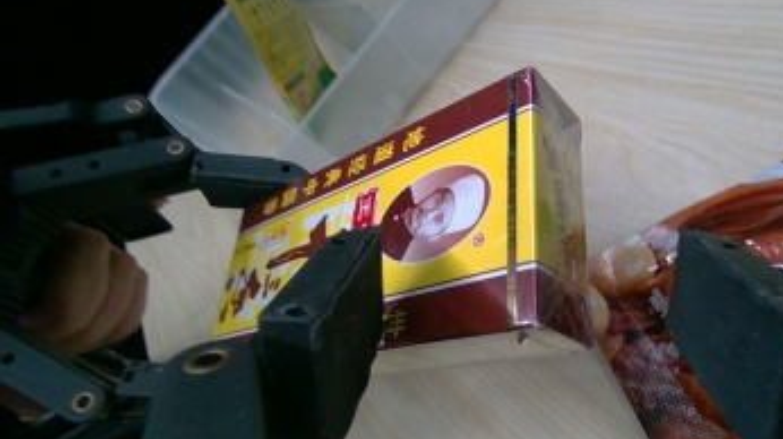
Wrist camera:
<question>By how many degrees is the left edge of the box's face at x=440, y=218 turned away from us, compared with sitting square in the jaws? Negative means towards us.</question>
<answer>35</answer>
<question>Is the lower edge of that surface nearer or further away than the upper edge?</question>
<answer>nearer</answer>
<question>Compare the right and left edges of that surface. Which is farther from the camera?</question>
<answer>left</answer>
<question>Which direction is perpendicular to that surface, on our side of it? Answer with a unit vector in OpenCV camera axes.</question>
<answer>(-0.68, -0.35, -0.64)</answer>
